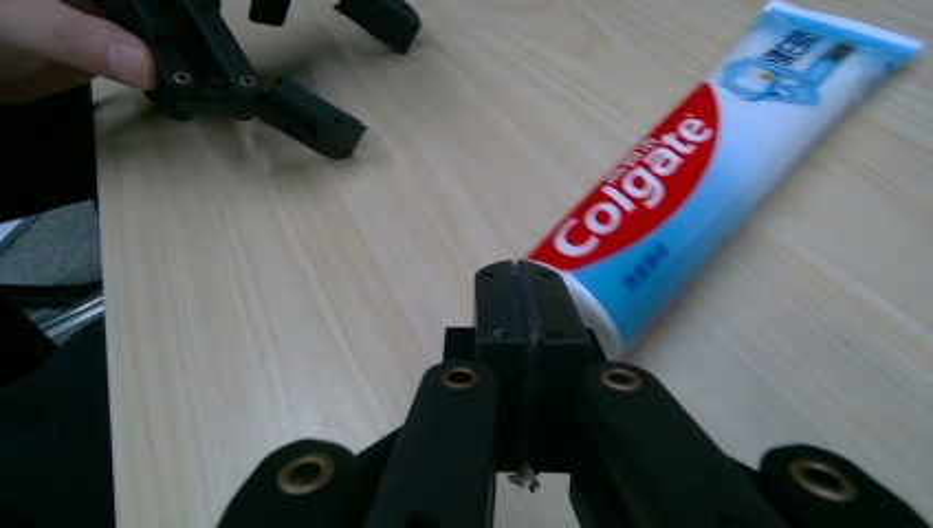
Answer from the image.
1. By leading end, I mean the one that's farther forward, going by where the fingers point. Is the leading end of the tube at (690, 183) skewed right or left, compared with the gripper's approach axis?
Right.
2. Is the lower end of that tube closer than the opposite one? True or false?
True.
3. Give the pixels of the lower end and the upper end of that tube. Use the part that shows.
(565, 312) and (861, 7)
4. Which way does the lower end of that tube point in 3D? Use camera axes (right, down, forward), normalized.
[-0.70, 0.61, -0.37]
